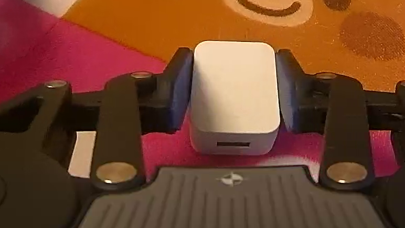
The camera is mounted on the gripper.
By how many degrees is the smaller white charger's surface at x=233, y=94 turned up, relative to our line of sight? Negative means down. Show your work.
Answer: Normal (right, down, forward): [-0.05, -0.35, -0.94]
Result: 23
